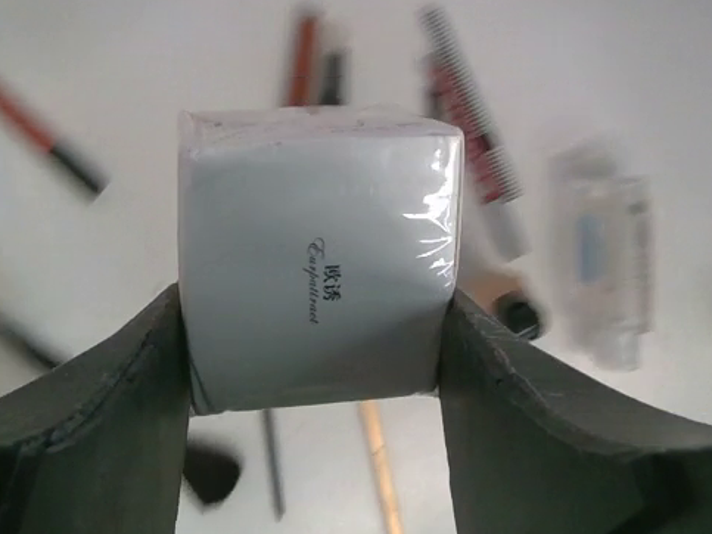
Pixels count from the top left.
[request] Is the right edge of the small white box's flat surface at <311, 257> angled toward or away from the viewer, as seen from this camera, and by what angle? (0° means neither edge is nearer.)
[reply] 6 degrees away from the viewer.
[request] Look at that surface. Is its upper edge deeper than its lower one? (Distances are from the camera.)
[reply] No.
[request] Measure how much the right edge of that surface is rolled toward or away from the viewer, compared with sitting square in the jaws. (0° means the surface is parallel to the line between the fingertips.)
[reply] 7 degrees away from the viewer.
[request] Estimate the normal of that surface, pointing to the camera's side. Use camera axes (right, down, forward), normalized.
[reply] x=0.16, y=0.35, z=-0.92
